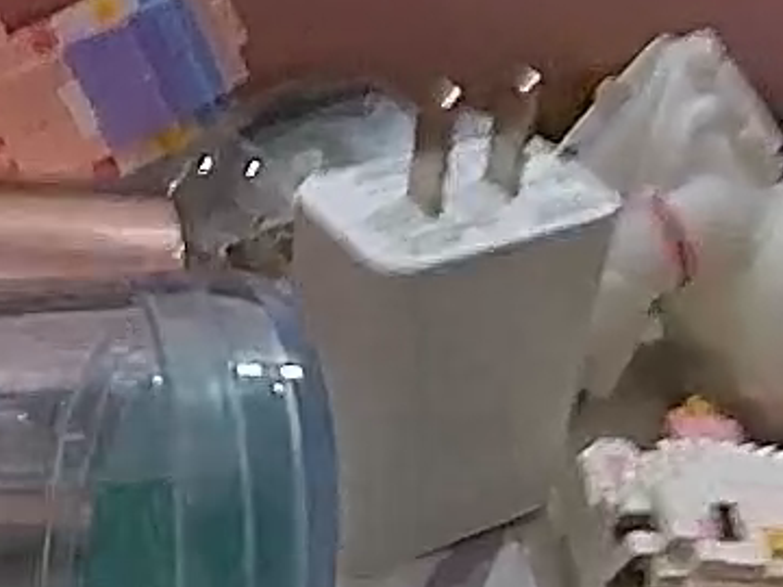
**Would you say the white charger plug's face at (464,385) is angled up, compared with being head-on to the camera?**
No

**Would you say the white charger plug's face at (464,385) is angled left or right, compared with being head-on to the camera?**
Right

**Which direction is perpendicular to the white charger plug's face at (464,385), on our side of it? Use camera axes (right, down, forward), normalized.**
x=0.54, y=0.46, z=-0.71

